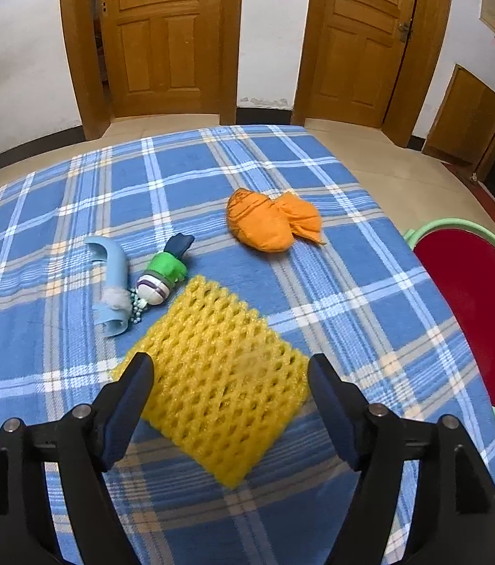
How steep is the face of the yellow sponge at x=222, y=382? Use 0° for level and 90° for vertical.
3 deg.
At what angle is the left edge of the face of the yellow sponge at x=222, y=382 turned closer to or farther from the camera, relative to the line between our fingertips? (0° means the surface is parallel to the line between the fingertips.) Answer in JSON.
{"direction": "closer", "degrees": 1}
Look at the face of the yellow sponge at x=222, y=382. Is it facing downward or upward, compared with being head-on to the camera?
Up.
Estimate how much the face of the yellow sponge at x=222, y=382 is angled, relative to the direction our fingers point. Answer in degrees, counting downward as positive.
-45
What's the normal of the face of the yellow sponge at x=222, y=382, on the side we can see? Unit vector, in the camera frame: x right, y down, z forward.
x=0.08, y=-0.51, z=-0.86
